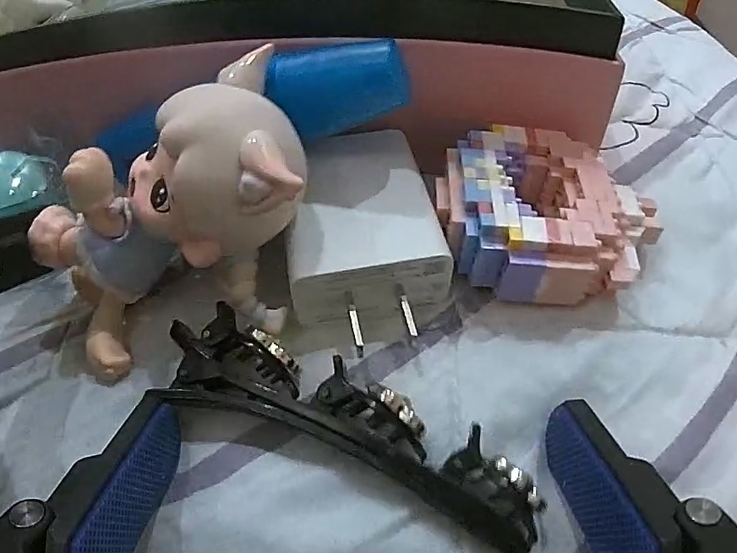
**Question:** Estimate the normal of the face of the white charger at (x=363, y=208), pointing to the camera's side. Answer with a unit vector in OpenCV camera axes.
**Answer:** (0.01, -0.58, -0.81)

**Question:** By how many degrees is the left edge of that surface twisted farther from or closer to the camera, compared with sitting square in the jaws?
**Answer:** 0 degrees

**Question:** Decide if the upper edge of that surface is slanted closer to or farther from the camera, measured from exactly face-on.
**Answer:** Farther

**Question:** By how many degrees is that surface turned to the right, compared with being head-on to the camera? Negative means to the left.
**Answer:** 0

